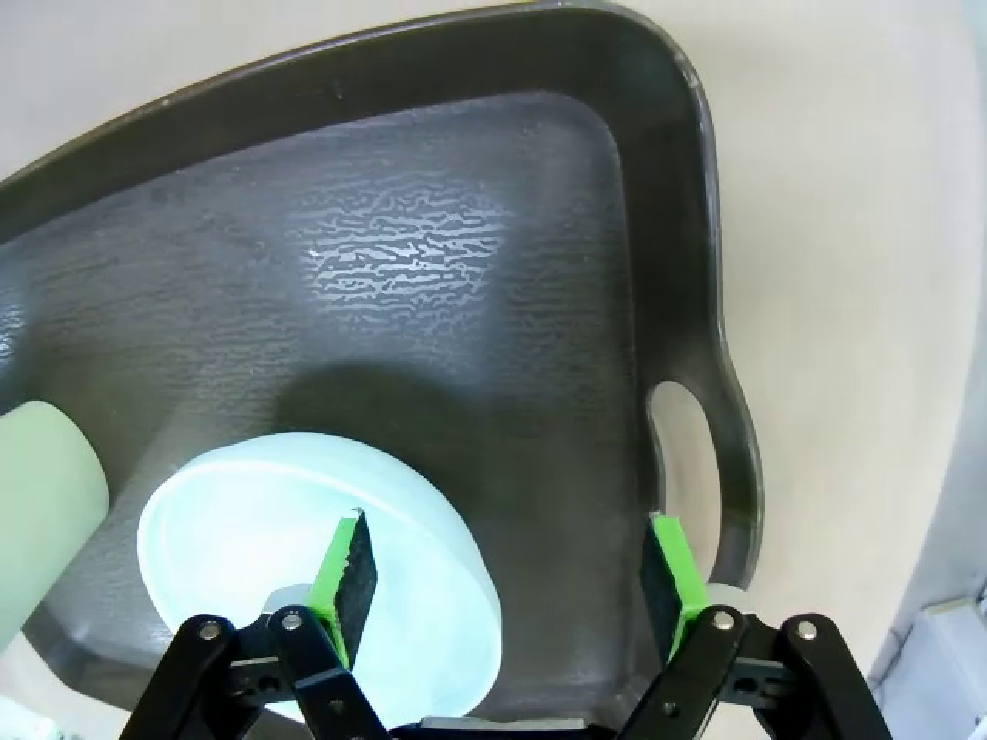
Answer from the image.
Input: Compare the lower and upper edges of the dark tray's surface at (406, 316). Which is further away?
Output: Lower
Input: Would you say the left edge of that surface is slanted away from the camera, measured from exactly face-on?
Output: Yes
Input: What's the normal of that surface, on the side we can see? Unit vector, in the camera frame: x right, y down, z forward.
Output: [-0.08, 0.37, -0.93]
